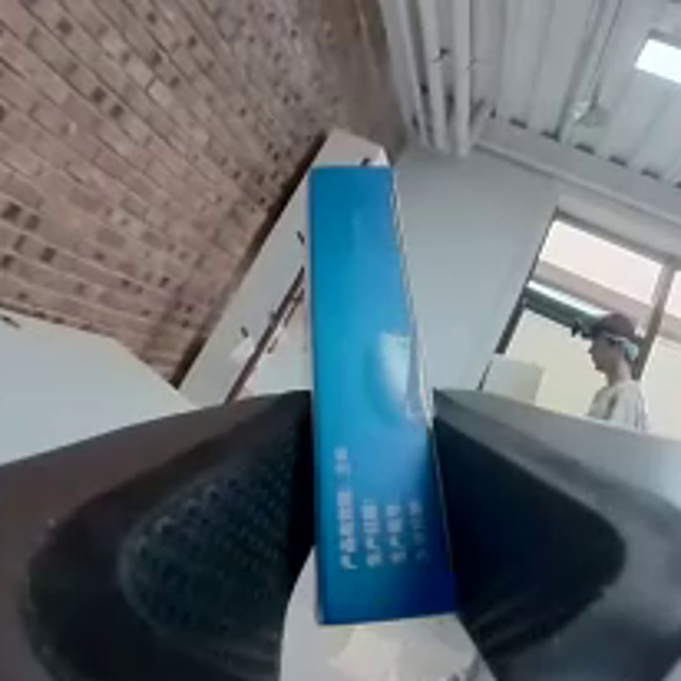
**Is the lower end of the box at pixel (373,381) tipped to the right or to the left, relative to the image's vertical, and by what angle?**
To the right by 4°

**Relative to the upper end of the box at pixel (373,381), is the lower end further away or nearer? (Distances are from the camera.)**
Nearer

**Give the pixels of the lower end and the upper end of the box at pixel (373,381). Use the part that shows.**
(391,621) and (358,165)

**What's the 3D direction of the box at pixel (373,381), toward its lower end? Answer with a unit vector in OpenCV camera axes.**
x=0.04, y=0.97, z=-0.26

